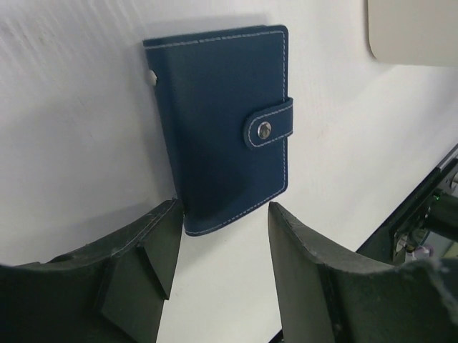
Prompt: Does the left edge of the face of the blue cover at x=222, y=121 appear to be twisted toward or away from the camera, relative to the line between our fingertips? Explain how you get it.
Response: Normal (right, down, forward): x=0.54, y=0.36, z=-0.76
Line between the fingertips: x=1.00, y=0.01, z=-0.01
Result: Toward

